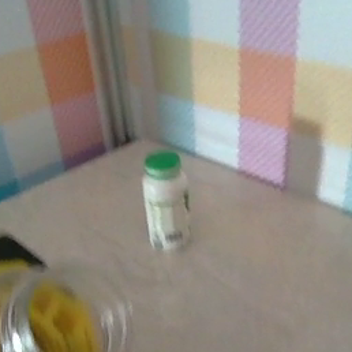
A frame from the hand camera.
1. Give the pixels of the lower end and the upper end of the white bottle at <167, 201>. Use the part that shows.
<172, 249> and <161, 151>
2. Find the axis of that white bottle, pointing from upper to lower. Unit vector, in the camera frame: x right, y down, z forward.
(0.09, 0.91, 0.40)
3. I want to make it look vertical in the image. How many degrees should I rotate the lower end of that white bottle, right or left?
turn it left by 6 degrees
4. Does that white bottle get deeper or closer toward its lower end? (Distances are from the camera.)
deeper
